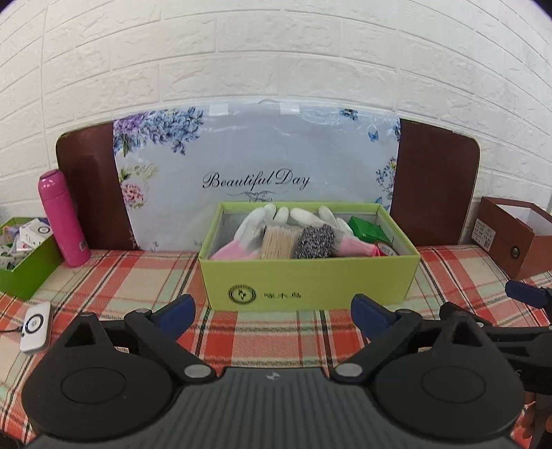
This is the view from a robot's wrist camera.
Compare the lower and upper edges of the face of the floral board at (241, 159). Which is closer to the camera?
upper
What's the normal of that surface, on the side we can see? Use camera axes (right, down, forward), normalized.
x=0.04, y=0.45, z=-0.89
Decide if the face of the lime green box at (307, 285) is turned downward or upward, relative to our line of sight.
down
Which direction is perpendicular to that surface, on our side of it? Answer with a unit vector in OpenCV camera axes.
x=0.02, y=0.51, z=-0.86
